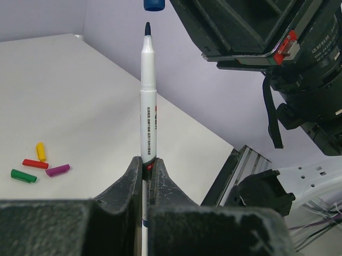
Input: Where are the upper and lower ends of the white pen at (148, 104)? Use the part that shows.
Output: (148, 22) and (148, 180)
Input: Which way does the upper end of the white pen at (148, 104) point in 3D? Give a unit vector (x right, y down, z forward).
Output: x=0.03, y=-0.95, z=-0.30
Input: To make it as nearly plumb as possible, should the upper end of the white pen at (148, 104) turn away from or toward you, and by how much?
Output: Turn it toward me by 21°.
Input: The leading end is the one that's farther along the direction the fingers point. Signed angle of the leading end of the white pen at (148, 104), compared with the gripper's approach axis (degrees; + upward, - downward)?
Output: 60
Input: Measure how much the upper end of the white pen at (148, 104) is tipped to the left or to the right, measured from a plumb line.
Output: To the left by 23°.
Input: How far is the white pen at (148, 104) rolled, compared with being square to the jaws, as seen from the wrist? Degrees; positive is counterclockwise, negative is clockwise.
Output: -1
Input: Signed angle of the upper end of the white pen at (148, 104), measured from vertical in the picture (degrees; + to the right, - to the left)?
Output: 0
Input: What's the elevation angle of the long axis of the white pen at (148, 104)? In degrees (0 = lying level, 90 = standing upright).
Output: 60°.
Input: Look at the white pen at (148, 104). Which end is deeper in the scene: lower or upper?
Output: The lower end.
